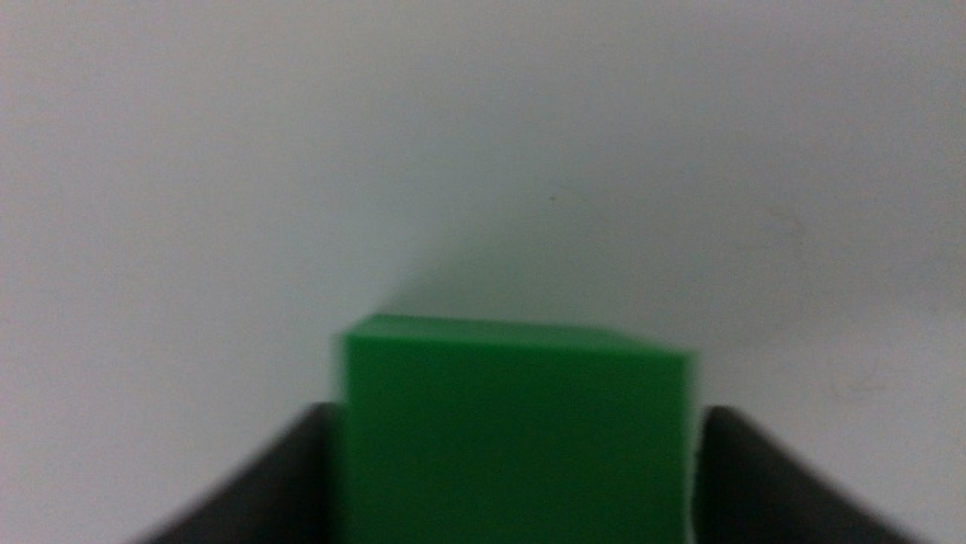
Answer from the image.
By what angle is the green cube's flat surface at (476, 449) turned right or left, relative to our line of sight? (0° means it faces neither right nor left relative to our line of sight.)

right by 2°

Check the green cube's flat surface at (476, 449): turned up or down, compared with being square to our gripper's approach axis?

up

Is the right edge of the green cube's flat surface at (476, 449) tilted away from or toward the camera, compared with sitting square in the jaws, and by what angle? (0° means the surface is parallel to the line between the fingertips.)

away from the camera by 2°

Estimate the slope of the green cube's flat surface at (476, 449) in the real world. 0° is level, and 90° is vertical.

4°

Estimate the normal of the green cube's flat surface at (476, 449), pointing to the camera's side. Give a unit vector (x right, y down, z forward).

[0.04, -0.02, -1.00]

